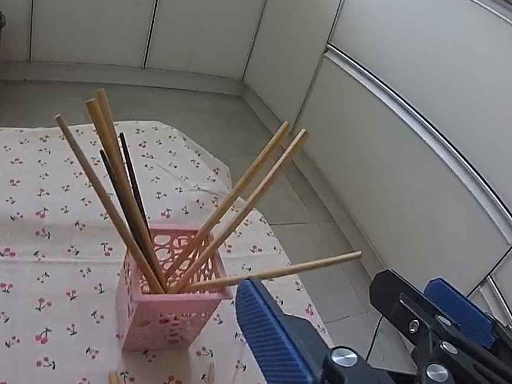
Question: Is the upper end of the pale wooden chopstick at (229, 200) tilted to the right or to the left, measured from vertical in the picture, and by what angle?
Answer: Right by 39 degrees

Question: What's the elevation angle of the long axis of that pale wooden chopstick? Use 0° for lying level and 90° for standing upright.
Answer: 55 degrees

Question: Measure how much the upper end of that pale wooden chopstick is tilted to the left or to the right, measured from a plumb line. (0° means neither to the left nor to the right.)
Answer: Right by 17 degrees

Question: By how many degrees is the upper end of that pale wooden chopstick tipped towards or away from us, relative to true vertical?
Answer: Away by 32 degrees

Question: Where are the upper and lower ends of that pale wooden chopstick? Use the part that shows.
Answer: (288, 122) and (165, 275)

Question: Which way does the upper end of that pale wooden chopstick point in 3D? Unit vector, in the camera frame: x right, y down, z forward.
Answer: [0.63, -0.78, -0.03]

